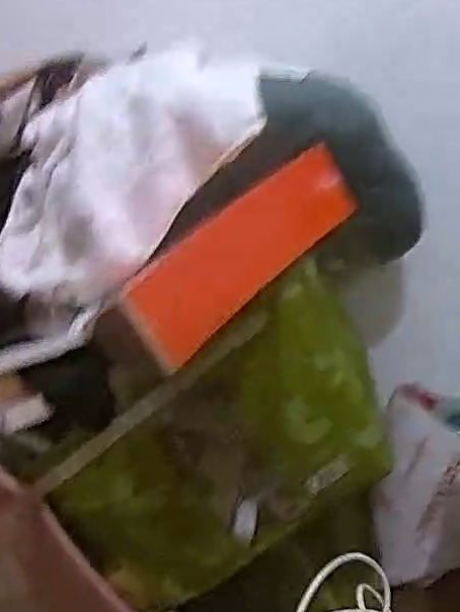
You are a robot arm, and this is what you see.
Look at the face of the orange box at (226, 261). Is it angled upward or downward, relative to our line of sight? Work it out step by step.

Normal (right, down, forward): (0.44, -0.12, -0.89)
Result: up

